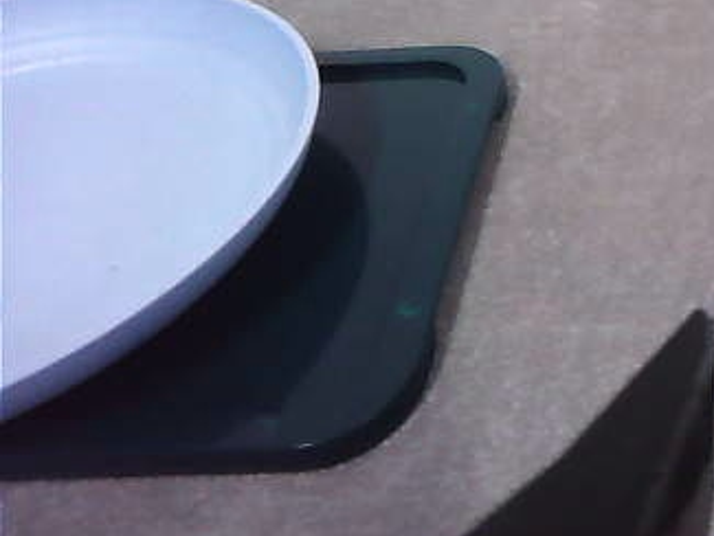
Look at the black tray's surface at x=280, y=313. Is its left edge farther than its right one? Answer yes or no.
yes

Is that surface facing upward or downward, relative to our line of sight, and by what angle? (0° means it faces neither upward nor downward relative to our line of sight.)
upward by 46°

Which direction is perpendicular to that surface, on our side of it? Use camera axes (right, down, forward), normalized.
[-0.28, -0.70, -0.66]

